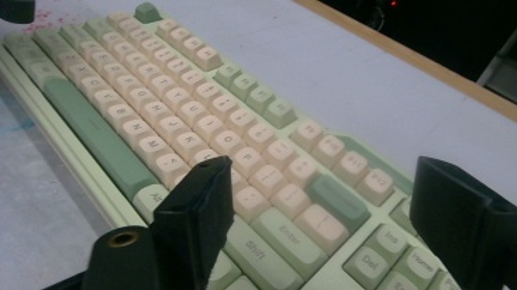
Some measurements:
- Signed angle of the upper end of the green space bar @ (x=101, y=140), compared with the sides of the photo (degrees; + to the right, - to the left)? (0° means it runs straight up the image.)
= -40
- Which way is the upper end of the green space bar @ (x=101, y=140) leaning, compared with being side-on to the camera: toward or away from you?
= away from me
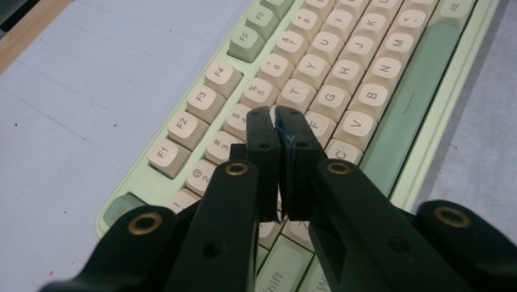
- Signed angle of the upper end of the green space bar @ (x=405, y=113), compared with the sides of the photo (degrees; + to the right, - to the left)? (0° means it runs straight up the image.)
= 25
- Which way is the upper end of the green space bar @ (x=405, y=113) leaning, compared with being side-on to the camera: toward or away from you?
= away from me
